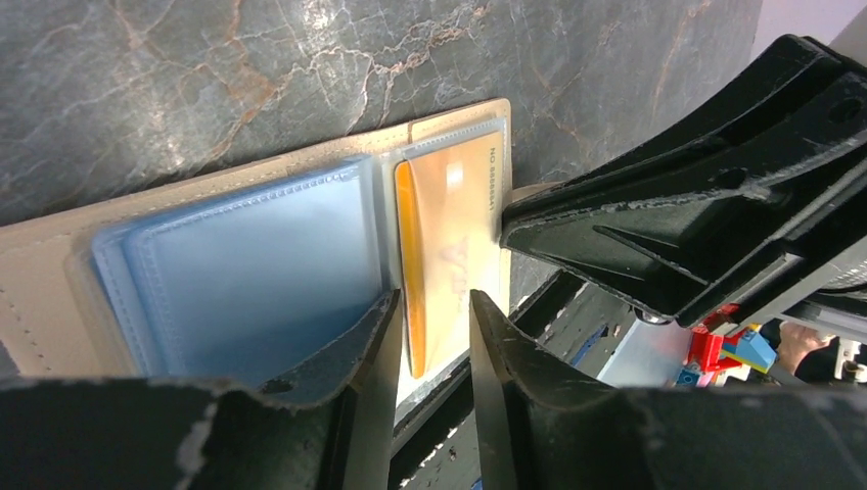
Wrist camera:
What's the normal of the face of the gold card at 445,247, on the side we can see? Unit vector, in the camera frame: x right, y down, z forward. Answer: x=0.72, y=0.24, z=-0.65
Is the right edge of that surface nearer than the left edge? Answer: No
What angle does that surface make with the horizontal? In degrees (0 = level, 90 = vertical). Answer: 2 deg
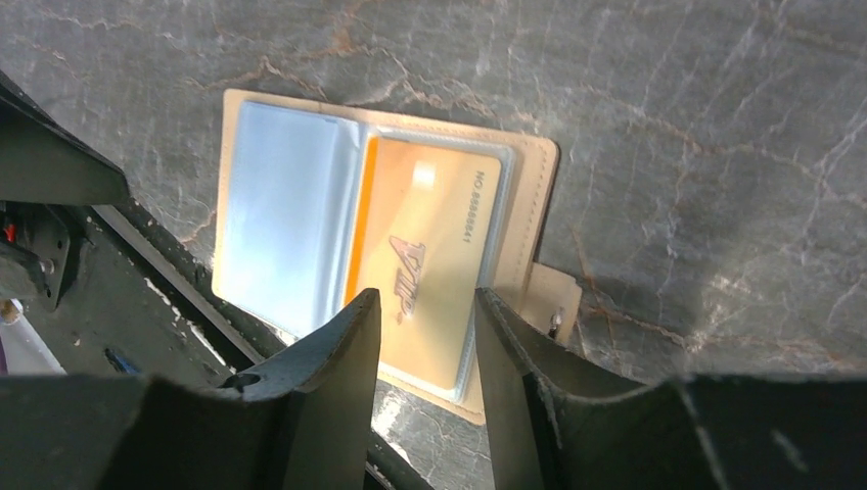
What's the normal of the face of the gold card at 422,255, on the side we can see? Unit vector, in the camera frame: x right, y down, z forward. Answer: x=-0.43, y=0.07, z=-0.90
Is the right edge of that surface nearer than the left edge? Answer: Yes
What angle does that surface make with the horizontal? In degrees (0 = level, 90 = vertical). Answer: 2 deg
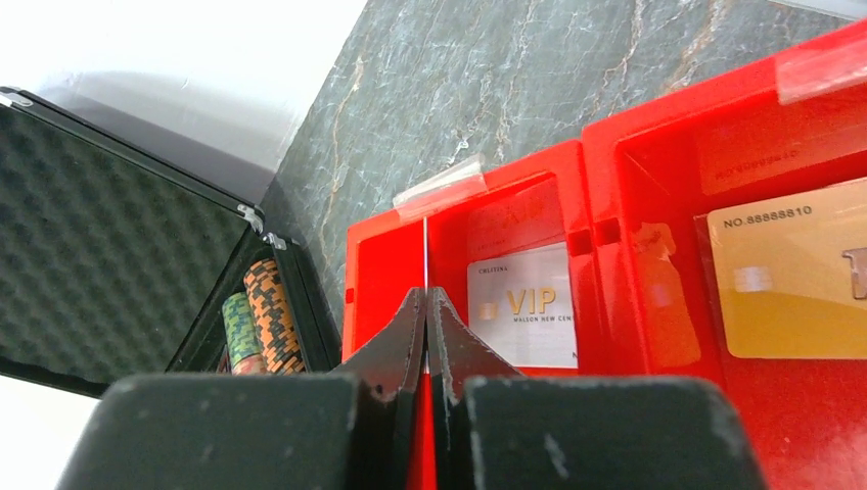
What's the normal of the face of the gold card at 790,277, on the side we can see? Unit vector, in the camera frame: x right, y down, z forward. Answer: x=-0.68, y=-0.16, z=-0.71
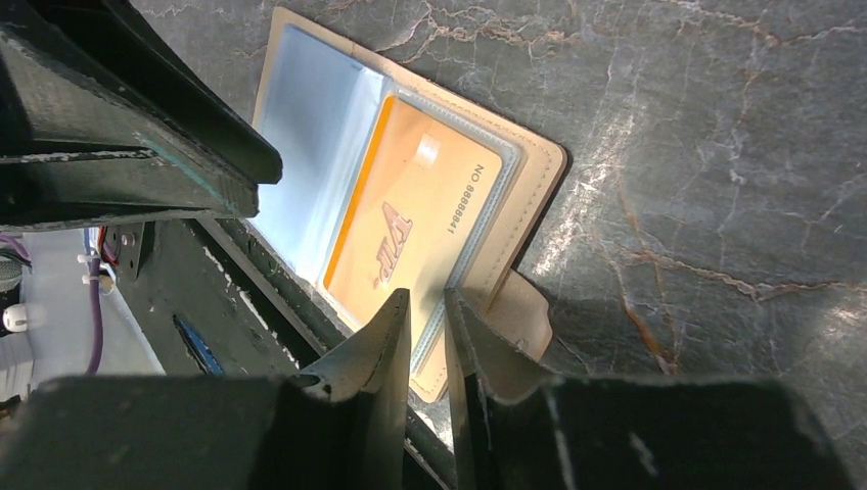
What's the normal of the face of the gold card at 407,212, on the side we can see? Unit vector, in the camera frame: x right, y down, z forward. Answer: x=-0.61, y=0.04, z=-0.79
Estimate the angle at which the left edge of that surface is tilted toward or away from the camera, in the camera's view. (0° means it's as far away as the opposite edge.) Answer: 41 deg away
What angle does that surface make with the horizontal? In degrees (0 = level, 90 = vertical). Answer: 1 deg
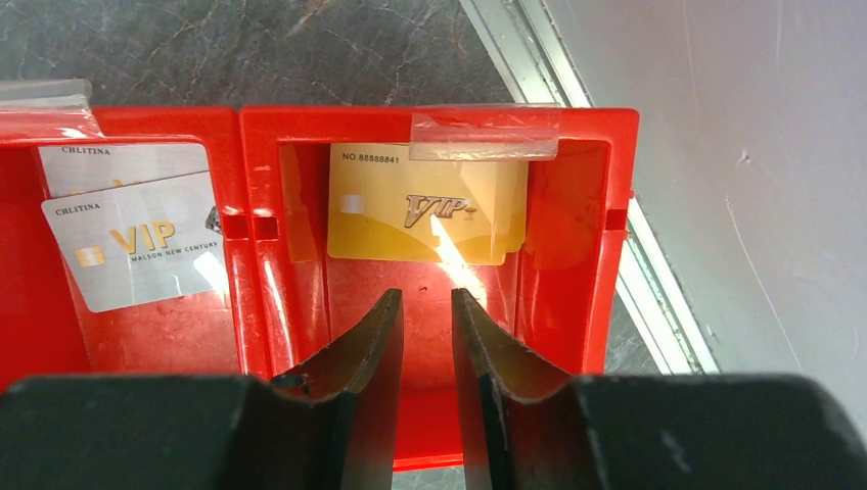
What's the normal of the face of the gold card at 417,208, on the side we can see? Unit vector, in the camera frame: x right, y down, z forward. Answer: x=0.11, y=0.32, z=-0.94
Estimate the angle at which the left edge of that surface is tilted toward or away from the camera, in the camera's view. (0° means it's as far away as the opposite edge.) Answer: 5 deg toward
